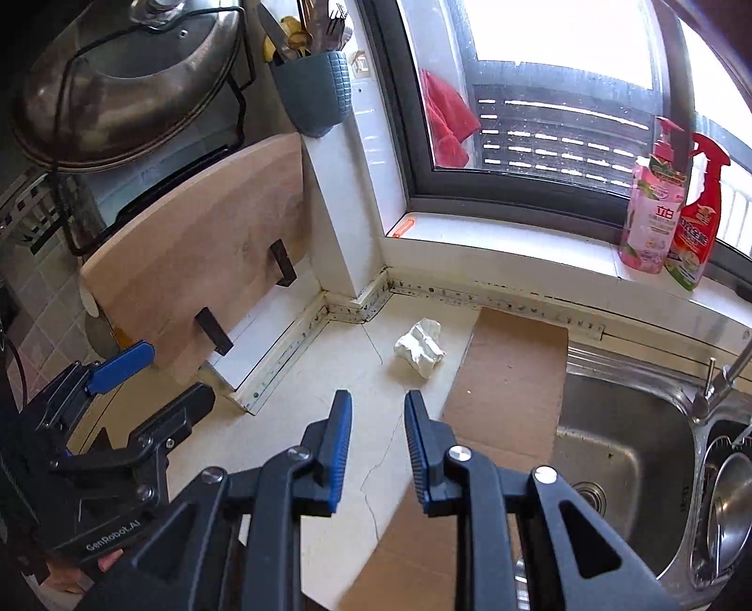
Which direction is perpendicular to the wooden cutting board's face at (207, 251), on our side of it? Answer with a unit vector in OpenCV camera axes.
x=0.87, y=0.43, z=-0.24
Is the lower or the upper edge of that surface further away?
lower
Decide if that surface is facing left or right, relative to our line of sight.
right
